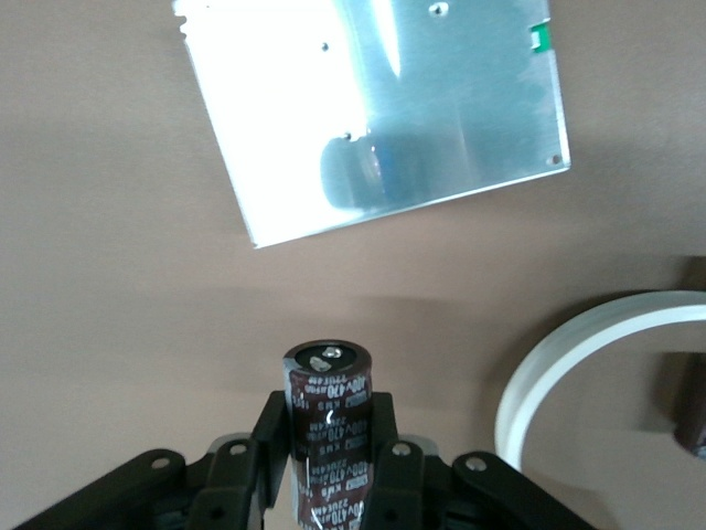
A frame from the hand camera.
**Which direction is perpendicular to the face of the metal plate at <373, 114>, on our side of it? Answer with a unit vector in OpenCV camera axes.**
[-0.10, 0.29, -0.95]

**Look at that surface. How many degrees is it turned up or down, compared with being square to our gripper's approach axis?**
13 degrees down

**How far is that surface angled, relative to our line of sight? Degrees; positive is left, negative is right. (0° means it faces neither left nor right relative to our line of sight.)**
3

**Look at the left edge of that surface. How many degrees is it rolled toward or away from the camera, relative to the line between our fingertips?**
5 degrees away from the camera

